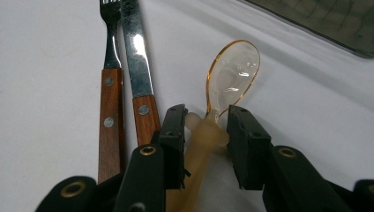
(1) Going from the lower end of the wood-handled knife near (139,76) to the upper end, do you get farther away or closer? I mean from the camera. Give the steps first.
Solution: Ends: upper (128,0); lower (150,143)
Axis, lower to upper (right, down, forward): [-0.22, -0.89, 0.39]
Result: farther away
